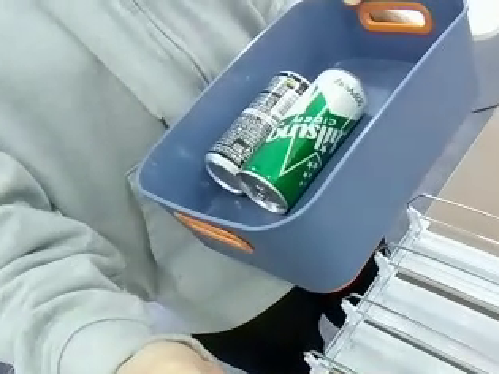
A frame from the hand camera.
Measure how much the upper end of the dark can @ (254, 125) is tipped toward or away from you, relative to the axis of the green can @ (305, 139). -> toward by 1°
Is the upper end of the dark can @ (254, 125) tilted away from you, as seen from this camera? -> yes
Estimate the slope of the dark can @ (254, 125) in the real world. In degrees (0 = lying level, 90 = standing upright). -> 1°
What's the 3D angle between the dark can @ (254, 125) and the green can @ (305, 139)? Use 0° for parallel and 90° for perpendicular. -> 2°
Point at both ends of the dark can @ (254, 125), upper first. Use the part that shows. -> (299, 74) and (210, 178)
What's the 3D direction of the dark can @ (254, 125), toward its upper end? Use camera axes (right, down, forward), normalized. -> x=0.58, y=-0.74, z=0.32
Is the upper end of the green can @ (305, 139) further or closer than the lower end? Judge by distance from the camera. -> further
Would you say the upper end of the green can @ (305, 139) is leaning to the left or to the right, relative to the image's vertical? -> right
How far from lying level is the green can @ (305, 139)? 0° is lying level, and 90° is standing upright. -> 1°
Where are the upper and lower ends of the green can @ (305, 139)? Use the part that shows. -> (354, 76) and (257, 202)
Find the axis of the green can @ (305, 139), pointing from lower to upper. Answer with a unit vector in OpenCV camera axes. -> x=0.56, y=-0.76, z=0.33
